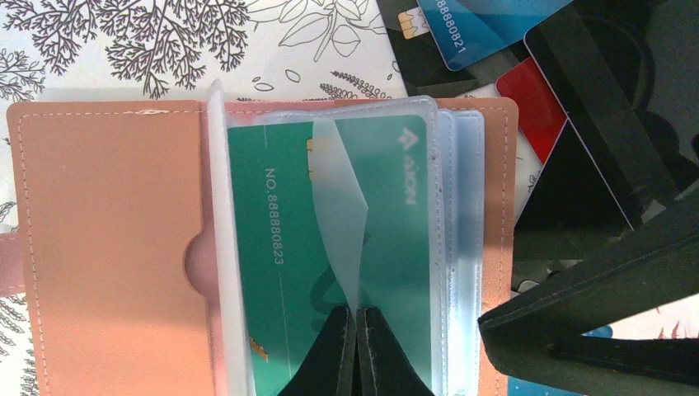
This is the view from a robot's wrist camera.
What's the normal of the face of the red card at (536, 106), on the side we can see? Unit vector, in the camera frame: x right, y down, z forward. (-0.01, 0.12, -0.99)
